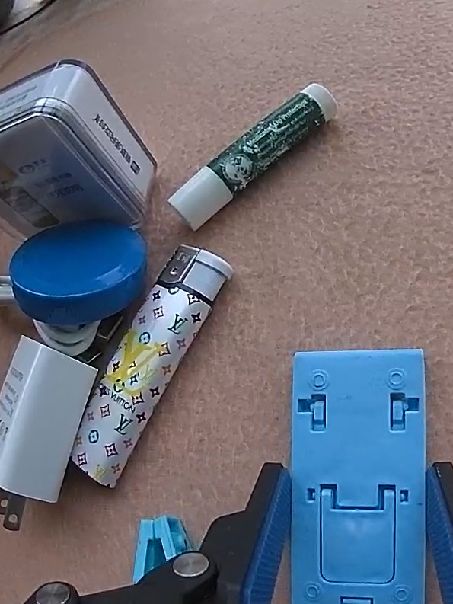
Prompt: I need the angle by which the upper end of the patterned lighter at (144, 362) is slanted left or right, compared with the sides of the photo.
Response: Right by 29°.

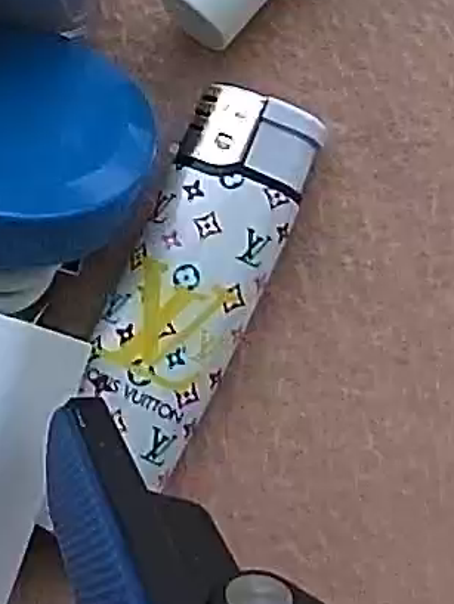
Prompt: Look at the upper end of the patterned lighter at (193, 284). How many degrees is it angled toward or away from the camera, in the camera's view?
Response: Away from the camera by 7°.

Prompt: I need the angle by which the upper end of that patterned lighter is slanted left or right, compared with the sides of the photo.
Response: Right by 21°.

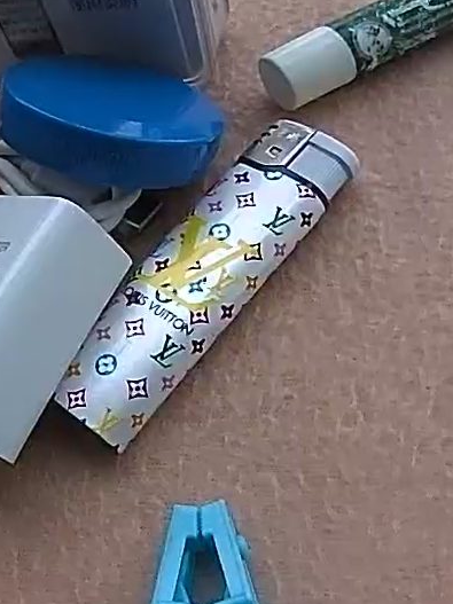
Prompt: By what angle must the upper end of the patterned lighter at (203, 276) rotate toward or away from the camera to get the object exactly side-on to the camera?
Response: Turn it toward the camera by 18°.

